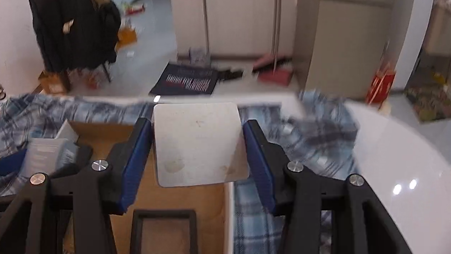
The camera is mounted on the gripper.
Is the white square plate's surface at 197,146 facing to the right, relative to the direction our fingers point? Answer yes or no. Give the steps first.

Normal (right, down, forward): (0.24, -0.22, -0.95)
Fingers: (-0.13, -0.50, 0.85)
Result: yes

